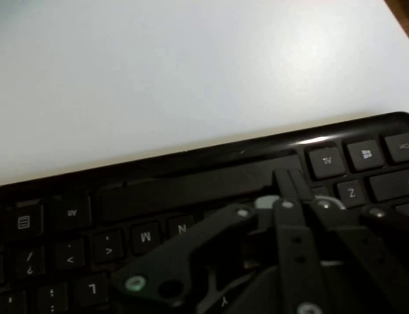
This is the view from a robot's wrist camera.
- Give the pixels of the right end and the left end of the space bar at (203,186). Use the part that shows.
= (300,164) and (101,210)
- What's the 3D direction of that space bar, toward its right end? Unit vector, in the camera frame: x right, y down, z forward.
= (0.98, -0.21, 0.05)
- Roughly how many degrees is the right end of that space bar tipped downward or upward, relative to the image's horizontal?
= 13° upward
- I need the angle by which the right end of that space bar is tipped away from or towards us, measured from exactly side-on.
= 2° away from us
